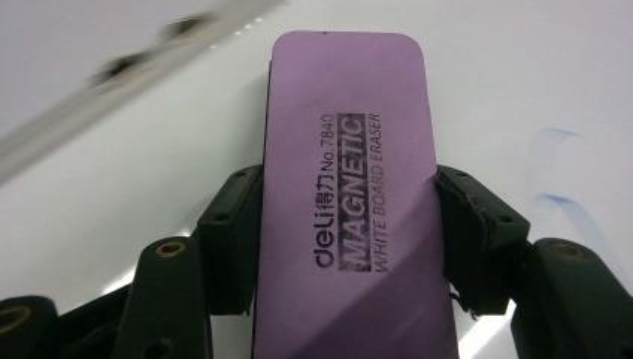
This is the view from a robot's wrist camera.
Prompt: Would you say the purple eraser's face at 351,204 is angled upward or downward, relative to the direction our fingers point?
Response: Upward

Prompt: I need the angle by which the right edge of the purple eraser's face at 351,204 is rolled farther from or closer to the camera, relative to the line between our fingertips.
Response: 2 degrees farther from the camera

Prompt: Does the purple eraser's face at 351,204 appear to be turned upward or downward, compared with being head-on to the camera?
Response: Upward

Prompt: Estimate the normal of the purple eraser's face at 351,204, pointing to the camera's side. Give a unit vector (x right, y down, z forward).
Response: [0.03, -0.30, -0.95]

